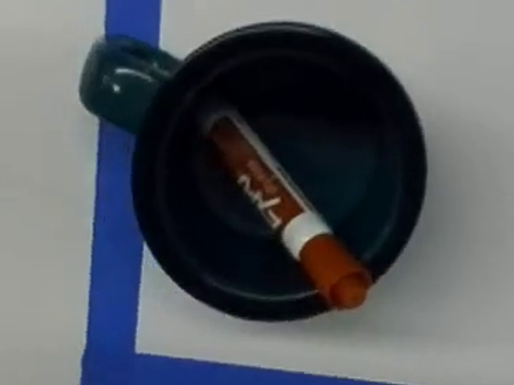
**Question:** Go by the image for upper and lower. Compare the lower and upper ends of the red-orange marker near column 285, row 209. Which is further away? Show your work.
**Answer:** Ends: upper column 208, row 111; lower column 360, row 305
Axis, lower to upper (right, down, forward): x=-0.46, y=-0.59, z=0.66
Result: upper

